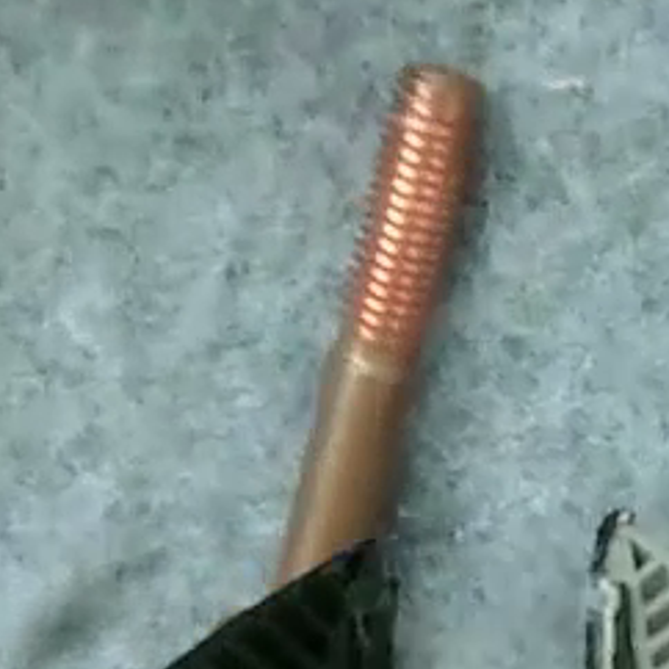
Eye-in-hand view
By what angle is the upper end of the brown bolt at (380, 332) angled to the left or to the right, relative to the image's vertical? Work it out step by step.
Ends: upper (443, 67); lower (318, 594)
Result: To the right by 13°.
